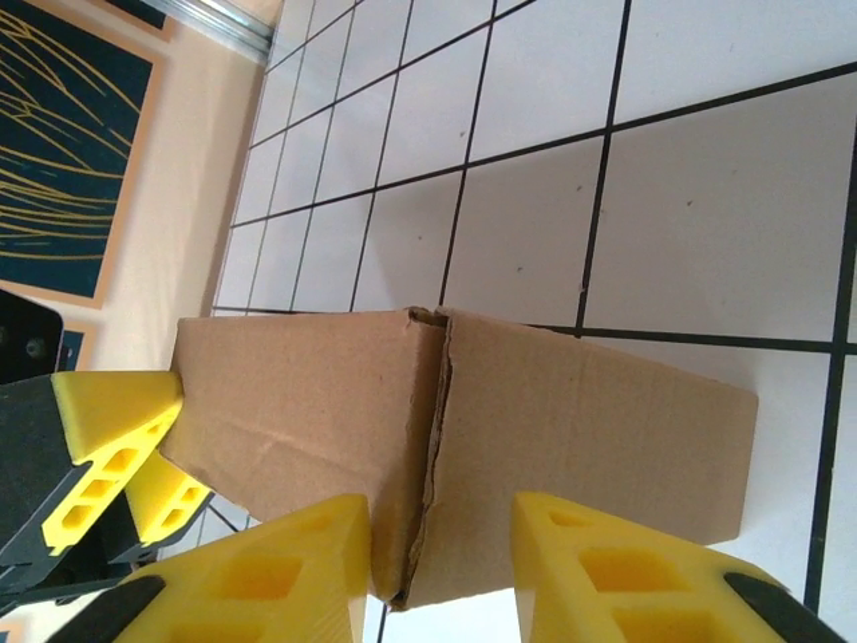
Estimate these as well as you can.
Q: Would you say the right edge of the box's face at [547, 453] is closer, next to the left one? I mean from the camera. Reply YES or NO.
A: NO
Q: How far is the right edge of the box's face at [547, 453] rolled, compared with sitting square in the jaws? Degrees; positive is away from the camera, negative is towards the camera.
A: 40
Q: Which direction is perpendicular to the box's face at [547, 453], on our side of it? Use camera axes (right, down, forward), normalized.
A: [0.63, 0.01, -0.77]
